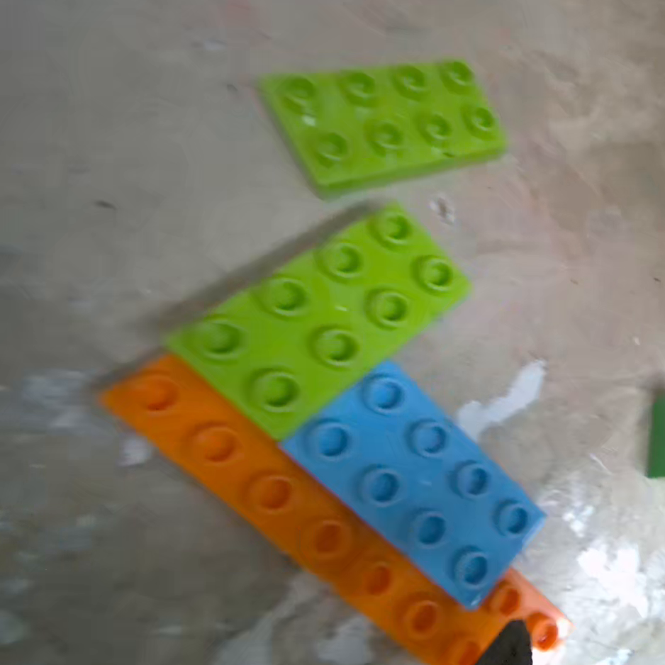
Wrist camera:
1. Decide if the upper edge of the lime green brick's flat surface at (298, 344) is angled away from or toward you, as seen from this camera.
away
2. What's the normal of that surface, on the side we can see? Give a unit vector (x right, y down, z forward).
(0.01, -0.26, -0.97)
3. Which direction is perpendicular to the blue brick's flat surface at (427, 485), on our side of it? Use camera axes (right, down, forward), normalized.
(-0.01, -0.29, -0.96)
